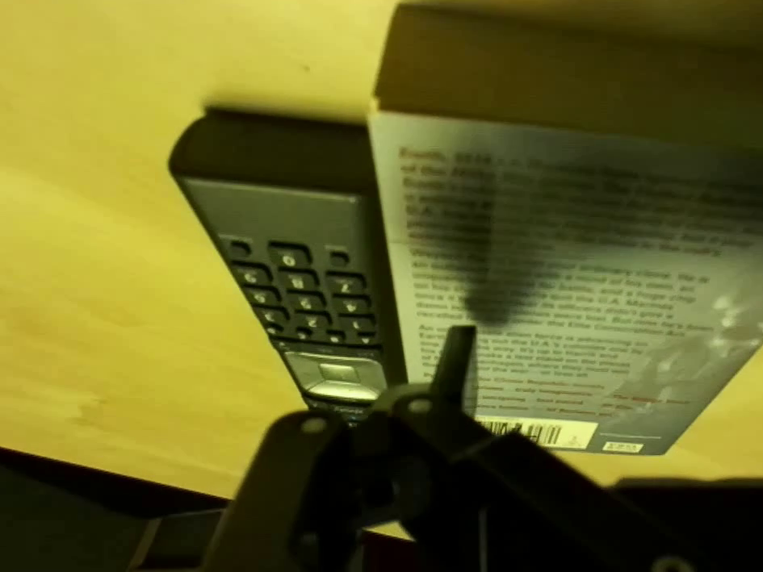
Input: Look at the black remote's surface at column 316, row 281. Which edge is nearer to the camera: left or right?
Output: right
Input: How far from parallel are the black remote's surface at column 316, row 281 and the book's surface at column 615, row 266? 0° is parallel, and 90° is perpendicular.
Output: 3 degrees
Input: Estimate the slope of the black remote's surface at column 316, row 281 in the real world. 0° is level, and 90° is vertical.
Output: 2 degrees
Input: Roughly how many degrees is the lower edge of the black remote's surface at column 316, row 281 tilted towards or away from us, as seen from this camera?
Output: away by 55 degrees
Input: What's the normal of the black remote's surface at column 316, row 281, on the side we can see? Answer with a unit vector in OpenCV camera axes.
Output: (-0.21, 0.80, -0.57)
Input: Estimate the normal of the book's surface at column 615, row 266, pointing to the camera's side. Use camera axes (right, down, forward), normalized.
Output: (-0.17, 0.82, -0.55)
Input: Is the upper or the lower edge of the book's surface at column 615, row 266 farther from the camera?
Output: lower
